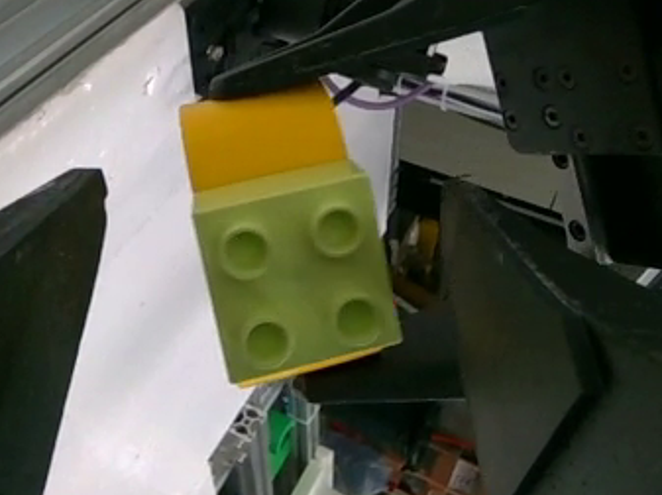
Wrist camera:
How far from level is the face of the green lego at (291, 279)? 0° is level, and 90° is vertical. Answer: 64°.
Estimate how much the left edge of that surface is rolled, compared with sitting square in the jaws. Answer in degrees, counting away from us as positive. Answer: -3
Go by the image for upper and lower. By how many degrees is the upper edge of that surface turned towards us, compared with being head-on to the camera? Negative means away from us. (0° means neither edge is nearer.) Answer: 17
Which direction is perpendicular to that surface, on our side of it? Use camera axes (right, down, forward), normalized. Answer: x=0.09, y=0.26, z=-0.96
